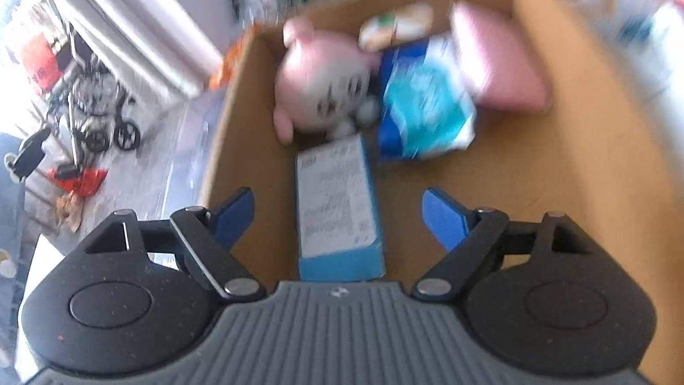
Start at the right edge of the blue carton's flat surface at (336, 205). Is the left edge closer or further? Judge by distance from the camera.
Further.
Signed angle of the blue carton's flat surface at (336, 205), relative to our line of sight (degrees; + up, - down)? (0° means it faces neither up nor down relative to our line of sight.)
26
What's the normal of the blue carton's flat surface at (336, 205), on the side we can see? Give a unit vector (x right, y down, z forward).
x=-0.38, y=-0.44, z=-0.81
